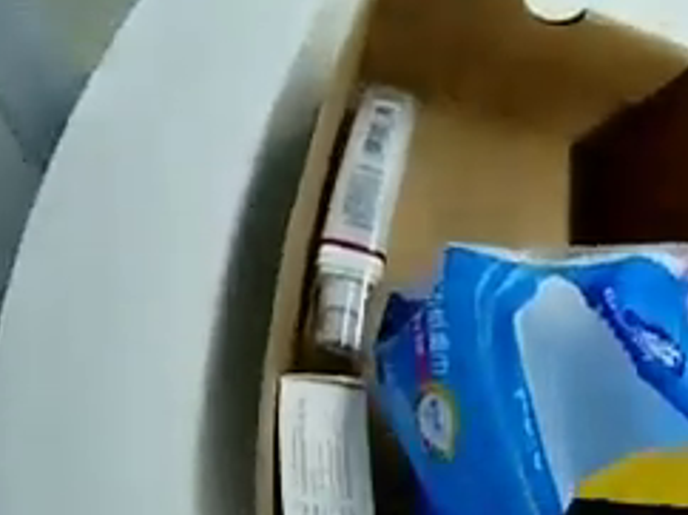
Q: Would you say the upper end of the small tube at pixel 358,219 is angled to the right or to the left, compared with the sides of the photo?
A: To the right.
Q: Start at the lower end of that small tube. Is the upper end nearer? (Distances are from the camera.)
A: No.
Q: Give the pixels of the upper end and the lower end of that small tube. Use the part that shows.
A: 394,90 and 333,350
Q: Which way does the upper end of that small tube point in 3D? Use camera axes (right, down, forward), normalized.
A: [0.23, -0.91, 0.34]
